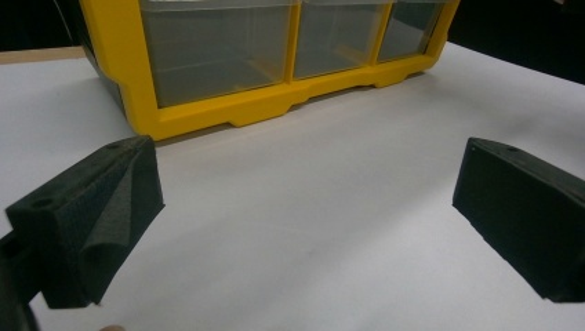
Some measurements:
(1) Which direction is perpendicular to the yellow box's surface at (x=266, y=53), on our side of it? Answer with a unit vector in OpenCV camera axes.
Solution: (0.62, 0.58, -0.53)
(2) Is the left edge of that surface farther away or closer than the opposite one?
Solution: Closer
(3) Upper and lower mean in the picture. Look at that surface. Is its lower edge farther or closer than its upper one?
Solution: Farther
